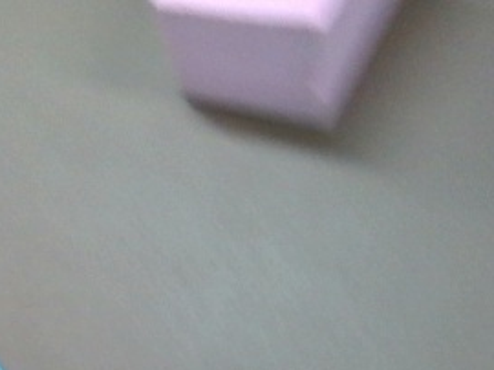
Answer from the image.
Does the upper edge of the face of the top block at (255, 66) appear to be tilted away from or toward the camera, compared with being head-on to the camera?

Toward the camera.

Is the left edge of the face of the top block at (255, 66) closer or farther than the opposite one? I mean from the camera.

Farther.

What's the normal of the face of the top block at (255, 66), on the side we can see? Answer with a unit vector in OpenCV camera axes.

x=-0.41, y=0.82, z=-0.39

